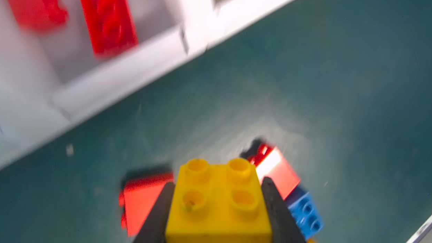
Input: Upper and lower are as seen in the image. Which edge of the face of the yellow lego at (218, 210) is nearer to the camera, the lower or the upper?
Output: Lower.
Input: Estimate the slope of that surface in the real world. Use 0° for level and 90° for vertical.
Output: 66 degrees.
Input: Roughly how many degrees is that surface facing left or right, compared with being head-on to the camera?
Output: 1 degree right.
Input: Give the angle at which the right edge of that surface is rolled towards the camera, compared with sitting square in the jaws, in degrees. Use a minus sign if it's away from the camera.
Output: -1
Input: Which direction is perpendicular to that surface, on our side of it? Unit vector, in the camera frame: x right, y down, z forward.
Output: [0.01, -0.80, -0.60]
